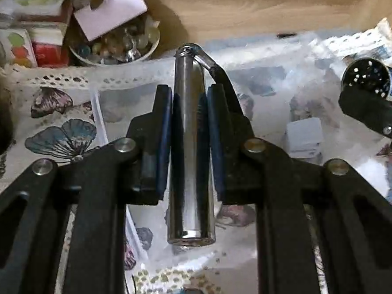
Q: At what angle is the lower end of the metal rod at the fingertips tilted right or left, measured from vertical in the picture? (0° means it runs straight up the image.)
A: right by 1°
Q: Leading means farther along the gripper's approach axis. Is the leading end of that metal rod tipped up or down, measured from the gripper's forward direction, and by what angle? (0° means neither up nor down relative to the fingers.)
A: up by 21°
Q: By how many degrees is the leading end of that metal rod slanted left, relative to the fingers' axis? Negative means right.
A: 0
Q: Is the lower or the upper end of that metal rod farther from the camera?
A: upper
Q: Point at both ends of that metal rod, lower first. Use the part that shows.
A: (192,246) and (189,44)
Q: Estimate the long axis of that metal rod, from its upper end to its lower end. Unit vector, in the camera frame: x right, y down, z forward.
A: x=0.02, y=0.88, z=-0.47
